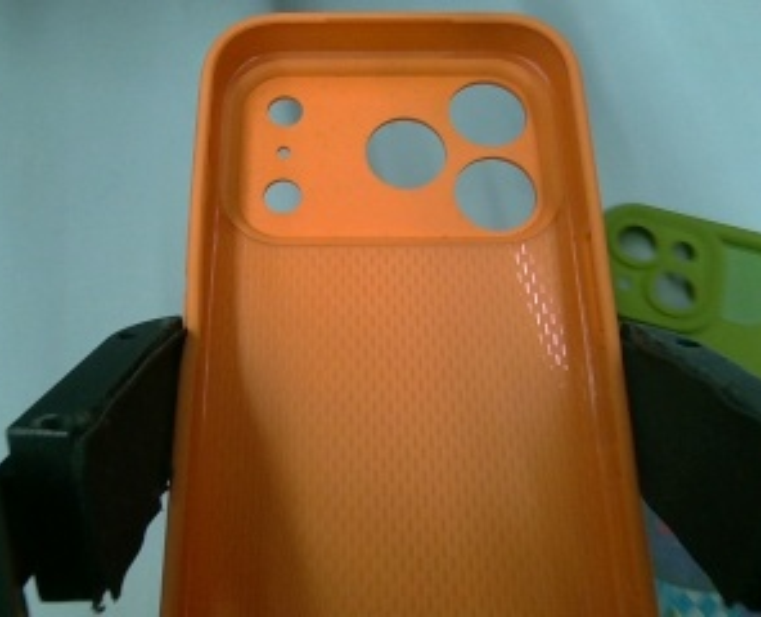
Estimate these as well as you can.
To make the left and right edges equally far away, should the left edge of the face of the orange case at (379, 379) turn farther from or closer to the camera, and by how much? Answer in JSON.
{"turn": "farther", "degrees": 4}
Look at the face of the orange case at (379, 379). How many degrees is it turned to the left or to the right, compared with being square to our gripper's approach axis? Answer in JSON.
{"direction": "none", "degrees": 0}
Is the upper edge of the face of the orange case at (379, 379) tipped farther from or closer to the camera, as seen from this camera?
farther
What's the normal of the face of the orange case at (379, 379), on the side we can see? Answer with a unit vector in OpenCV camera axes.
[0.07, -0.29, -0.96]
